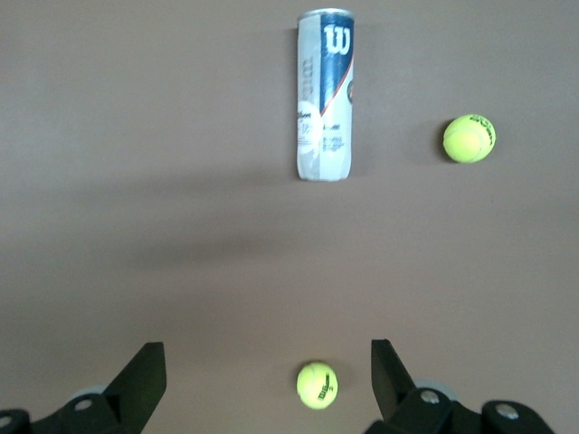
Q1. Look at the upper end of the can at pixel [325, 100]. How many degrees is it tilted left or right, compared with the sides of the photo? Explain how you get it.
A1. Ends: upper [328, 8]; lower [323, 180]
Result: right by 1°

